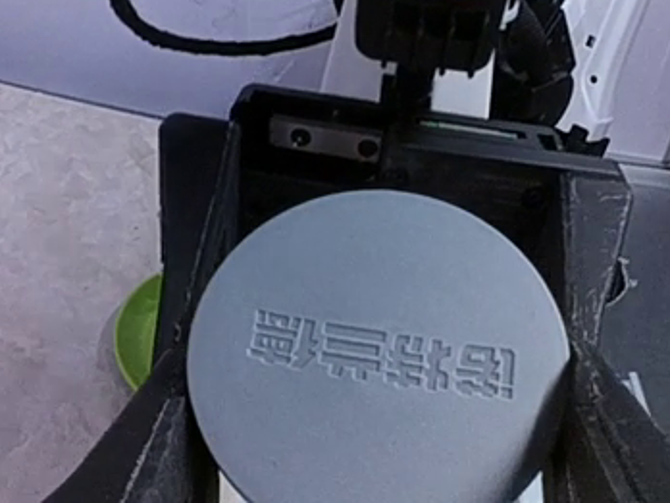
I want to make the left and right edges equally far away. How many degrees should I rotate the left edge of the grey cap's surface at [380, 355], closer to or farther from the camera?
Turn it 5° farther from the camera.
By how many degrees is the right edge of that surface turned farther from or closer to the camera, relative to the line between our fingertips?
5° farther from the camera.
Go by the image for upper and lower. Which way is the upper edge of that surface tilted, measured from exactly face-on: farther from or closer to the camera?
Farther from the camera.
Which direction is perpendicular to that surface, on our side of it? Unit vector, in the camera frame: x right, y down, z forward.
(0.02, -0.34, -0.94)
